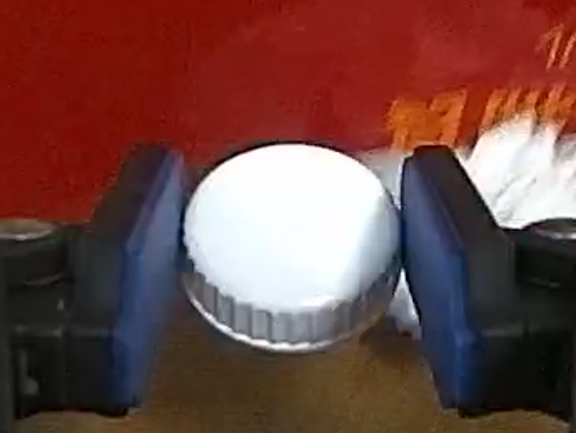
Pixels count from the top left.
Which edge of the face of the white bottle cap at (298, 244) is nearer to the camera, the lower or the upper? Lower.
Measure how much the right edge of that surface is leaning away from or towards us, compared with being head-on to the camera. 1° towards.
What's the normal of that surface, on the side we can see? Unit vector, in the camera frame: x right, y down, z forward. x=-0.02, y=-0.50, z=-0.87
